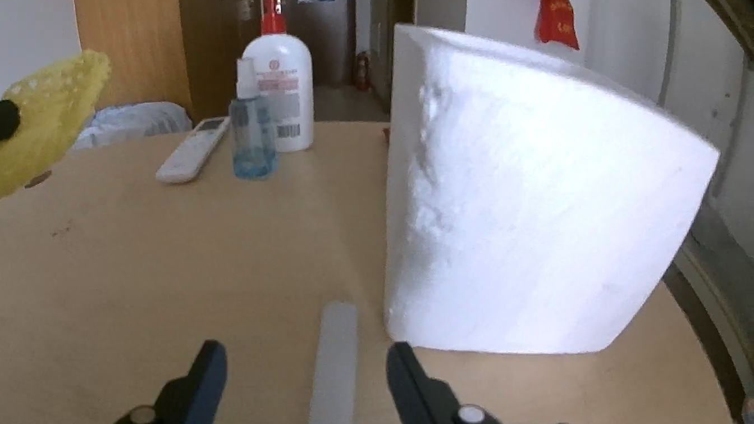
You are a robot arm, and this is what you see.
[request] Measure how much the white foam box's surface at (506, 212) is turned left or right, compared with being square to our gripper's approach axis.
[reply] 13 degrees left.
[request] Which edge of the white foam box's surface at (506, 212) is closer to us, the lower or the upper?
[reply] The upper edge.
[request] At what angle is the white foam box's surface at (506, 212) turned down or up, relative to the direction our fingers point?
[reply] 27 degrees down.
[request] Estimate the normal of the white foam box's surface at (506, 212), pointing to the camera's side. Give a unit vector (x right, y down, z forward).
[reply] (-0.04, 0.55, -0.84)
